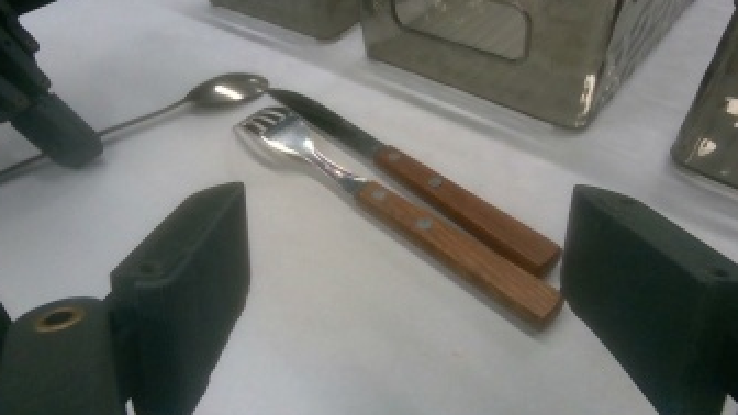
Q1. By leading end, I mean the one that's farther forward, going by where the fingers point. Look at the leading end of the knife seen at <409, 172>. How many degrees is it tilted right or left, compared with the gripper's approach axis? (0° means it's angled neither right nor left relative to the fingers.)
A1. 41 degrees left

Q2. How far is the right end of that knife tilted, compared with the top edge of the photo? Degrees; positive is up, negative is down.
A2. -32

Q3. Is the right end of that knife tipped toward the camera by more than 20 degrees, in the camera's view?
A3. yes

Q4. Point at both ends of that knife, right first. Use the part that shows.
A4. <554, 263> and <272, 86>

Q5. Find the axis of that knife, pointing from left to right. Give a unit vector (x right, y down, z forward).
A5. [0.65, 0.49, -0.58]

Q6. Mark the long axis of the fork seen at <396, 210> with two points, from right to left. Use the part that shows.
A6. <553, 318> and <249, 110>

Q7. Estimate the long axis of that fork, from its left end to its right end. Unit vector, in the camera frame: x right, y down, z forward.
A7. [0.68, 0.48, -0.55]

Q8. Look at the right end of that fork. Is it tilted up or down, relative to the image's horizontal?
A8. down

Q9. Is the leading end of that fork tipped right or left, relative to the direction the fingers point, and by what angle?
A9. 44 degrees left

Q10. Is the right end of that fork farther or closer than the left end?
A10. closer

